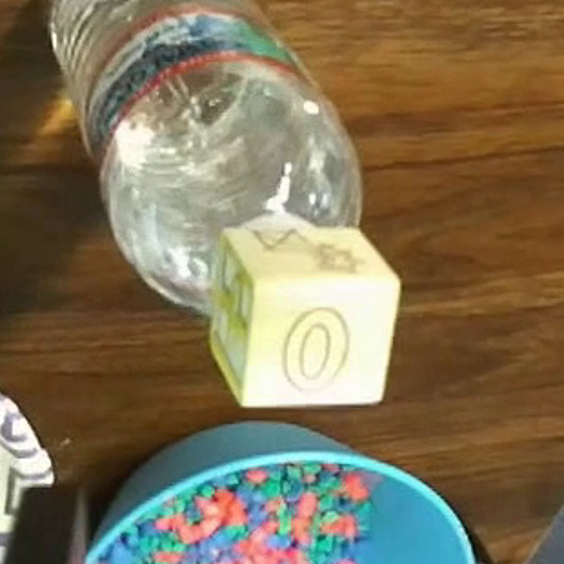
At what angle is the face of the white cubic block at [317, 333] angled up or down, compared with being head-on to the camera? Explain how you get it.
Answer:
Normal (right, down, forward): (0.15, 0.42, -0.89)
Result: down by 28°
